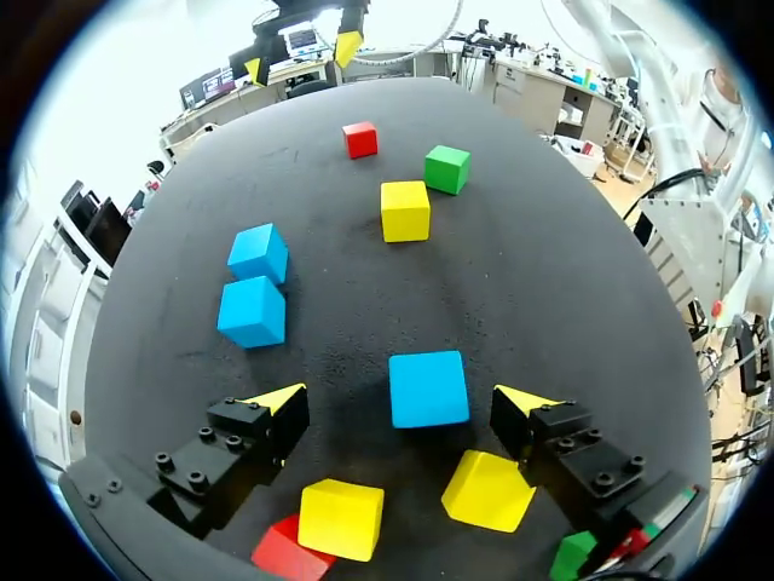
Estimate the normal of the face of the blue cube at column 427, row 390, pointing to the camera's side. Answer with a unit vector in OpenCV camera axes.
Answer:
x=-0.08, y=-0.52, z=-0.85
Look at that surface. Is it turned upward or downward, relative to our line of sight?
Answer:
Up
